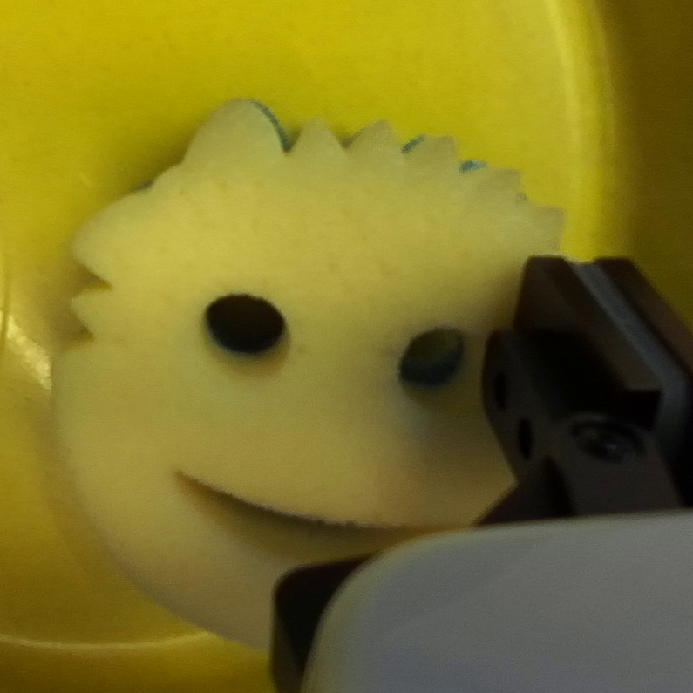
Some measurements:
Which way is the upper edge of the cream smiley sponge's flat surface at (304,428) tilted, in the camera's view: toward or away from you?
Toward me
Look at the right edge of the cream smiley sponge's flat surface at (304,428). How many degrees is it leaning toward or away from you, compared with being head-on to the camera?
2° toward me
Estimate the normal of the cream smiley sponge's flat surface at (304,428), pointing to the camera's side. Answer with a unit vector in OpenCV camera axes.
[0.00, 0.22, -0.98]
